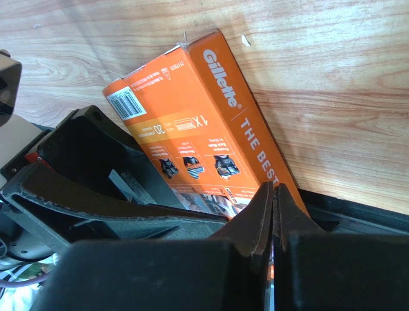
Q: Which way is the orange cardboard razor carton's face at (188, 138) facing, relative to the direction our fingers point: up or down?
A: Up.
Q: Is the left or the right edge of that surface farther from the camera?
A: Left.
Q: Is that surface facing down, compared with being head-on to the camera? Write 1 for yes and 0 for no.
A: 1
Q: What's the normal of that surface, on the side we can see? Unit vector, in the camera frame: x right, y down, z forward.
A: [-0.63, 0.59, -0.51]
